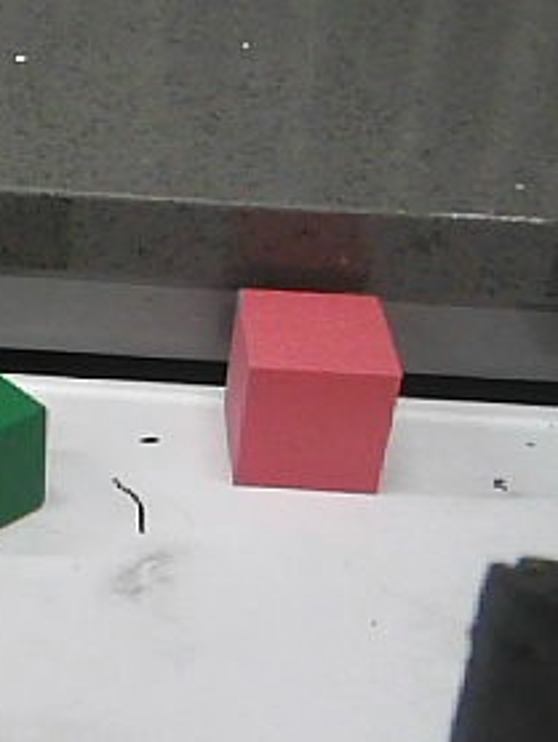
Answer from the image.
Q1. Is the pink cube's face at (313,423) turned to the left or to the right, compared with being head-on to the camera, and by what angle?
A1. 8° right

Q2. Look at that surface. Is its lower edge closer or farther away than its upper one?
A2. farther away

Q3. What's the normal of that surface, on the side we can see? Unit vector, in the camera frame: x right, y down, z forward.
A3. (0.09, 0.56, -0.82)

